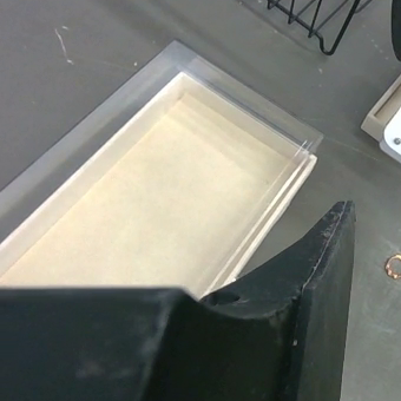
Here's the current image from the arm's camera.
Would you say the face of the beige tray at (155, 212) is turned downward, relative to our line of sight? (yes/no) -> No
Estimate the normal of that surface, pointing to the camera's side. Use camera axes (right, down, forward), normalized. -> x=-0.04, y=-0.31, z=-0.95
